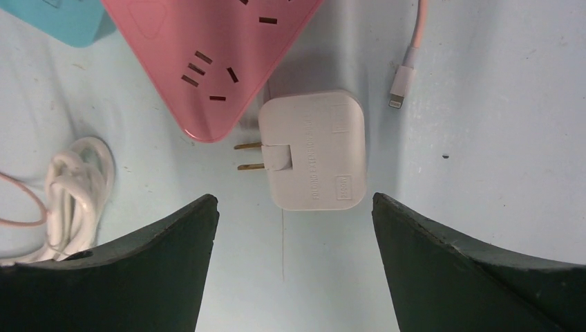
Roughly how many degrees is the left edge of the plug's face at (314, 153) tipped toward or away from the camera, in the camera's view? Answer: away from the camera by 8°
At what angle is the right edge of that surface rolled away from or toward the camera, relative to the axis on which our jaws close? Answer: toward the camera by 11°
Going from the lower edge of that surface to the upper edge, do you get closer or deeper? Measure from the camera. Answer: closer
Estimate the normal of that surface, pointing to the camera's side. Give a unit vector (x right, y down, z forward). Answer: [-0.19, 0.36, -0.91]
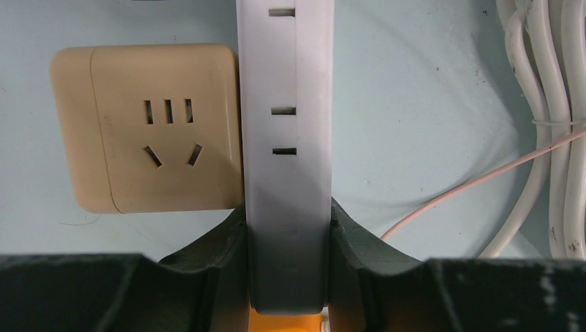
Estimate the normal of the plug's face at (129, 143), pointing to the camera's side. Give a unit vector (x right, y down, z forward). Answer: [0.04, 0.25, -0.97]
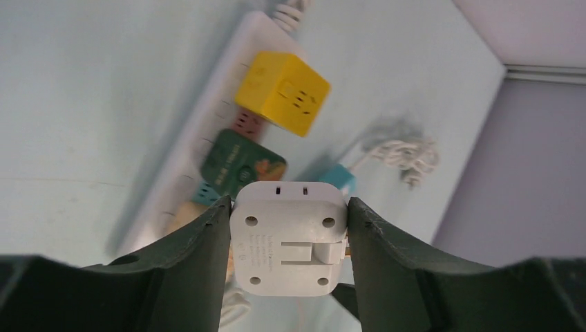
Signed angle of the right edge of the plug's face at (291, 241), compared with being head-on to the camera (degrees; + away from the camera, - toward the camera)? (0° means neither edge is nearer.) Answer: 1
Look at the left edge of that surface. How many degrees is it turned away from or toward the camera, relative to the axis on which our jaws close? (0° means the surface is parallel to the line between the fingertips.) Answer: toward the camera by 2°
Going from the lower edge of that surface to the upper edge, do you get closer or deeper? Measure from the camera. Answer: closer
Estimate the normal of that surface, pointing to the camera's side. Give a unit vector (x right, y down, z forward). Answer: [0.02, 0.47, -0.88]
